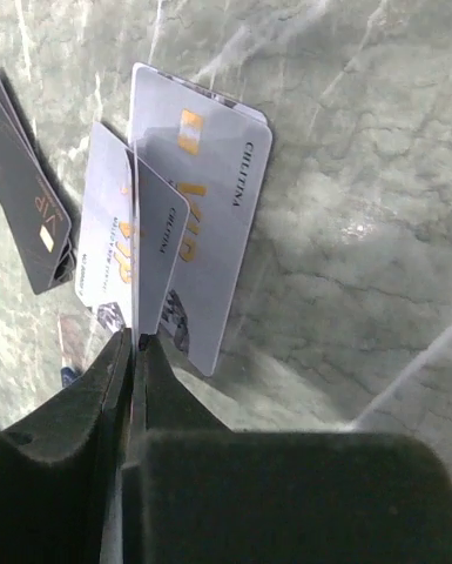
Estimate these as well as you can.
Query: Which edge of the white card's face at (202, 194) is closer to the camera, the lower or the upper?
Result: the upper edge
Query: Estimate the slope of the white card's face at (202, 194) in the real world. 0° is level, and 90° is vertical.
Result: 0°
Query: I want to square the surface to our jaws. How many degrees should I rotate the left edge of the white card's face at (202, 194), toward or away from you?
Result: turn it toward me by 51°
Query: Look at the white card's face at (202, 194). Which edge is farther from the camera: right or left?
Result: the left edge
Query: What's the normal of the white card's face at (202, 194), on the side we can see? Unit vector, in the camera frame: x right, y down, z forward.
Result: [-0.70, 0.30, -0.64]
